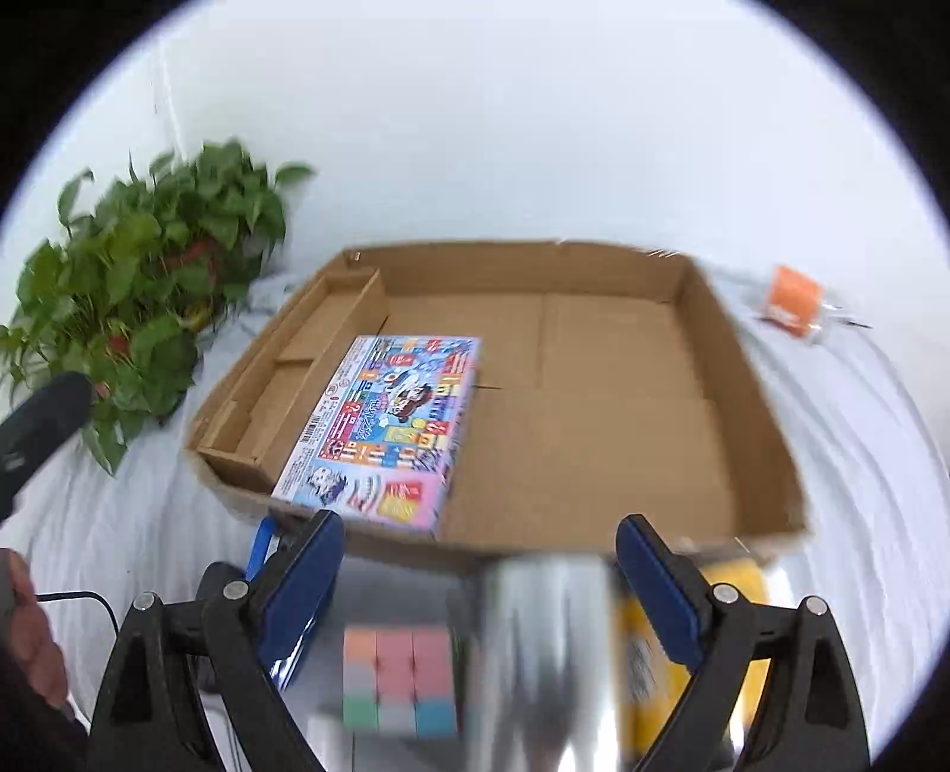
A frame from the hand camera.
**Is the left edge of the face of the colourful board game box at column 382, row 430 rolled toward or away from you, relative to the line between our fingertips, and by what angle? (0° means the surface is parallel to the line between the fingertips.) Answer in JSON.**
{"direction": "away", "degrees": 4}

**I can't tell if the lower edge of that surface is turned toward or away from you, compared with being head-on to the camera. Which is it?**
toward

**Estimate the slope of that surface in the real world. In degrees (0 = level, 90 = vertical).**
3 degrees

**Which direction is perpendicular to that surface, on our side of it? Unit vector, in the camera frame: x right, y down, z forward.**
(-0.07, -0.71, -0.70)

